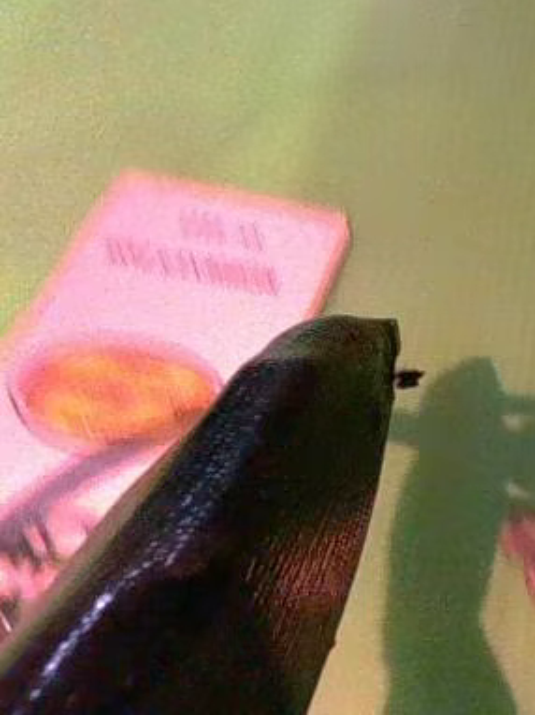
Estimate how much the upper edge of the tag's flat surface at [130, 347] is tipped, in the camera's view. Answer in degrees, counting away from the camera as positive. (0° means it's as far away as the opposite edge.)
28

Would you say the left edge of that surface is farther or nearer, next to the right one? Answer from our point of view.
Farther

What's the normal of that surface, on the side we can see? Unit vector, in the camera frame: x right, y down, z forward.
x=-0.25, y=-0.42, z=-0.87

